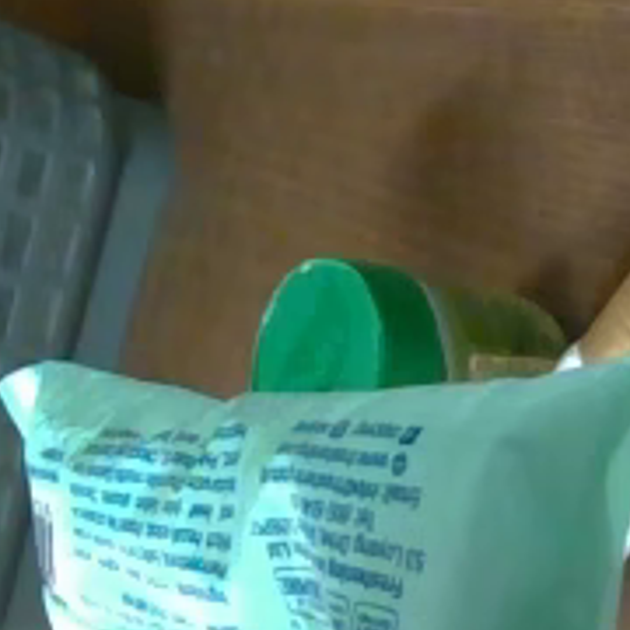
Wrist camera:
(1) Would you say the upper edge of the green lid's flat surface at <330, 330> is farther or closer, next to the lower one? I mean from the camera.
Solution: farther
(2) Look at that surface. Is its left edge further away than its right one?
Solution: yes
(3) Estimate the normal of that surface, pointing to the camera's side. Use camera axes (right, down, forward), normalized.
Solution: [-0.80, -0.14, -0.58]
